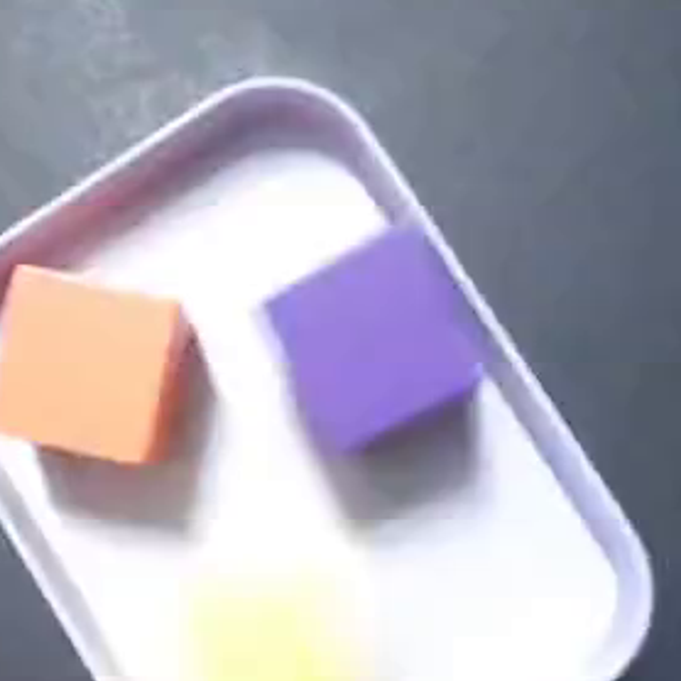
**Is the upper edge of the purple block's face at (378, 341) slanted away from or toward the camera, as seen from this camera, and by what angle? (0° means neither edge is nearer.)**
away by 8 degrees

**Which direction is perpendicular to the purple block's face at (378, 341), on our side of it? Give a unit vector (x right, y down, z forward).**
[0.01, -0.14, -0.99]

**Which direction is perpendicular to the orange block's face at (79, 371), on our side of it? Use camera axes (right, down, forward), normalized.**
[0.09, -0.13, -0.99]

